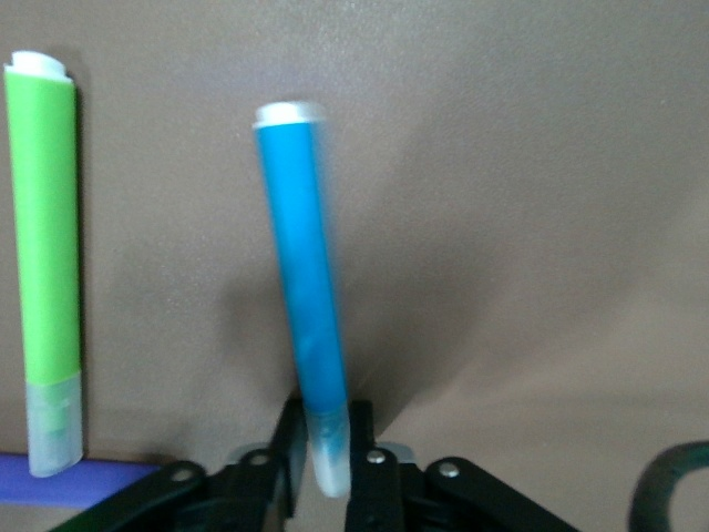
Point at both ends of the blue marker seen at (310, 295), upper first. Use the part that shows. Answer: (281, 102) and (341, 495)
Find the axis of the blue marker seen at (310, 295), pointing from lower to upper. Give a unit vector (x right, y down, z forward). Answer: [-0.11, -0.95, -0.29]
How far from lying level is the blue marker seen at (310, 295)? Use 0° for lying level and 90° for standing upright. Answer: 2 deg
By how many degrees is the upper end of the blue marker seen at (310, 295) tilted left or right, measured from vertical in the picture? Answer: left by 9 deg
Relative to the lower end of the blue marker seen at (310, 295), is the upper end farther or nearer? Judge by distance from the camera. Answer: nearer
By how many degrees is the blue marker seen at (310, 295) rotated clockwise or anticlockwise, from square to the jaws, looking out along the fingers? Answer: anticlockwise by 6 deg
